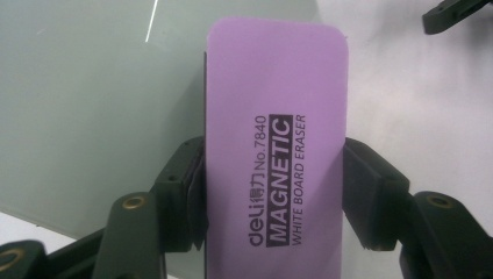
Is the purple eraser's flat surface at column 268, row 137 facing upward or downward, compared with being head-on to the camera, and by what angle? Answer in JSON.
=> {"direction": "up", "degrees": 1}
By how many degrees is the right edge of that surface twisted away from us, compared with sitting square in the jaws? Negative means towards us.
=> 8
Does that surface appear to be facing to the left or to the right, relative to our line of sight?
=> Right
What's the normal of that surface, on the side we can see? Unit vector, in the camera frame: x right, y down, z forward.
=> [0.13, -0.01, -0.99]
